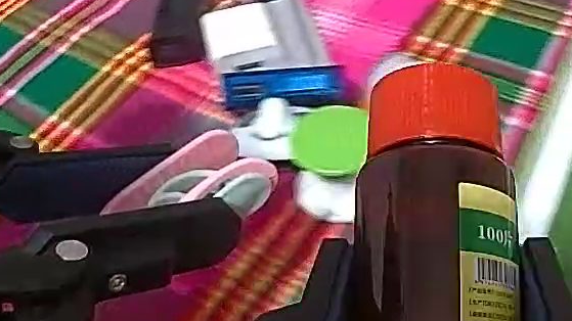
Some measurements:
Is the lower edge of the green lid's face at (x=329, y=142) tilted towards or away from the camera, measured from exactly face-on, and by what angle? Towards by 42 degrees.
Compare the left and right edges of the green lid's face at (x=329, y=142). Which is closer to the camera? Right.
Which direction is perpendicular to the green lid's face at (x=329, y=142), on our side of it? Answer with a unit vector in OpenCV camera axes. (-0.16, -0.64, -0.75)
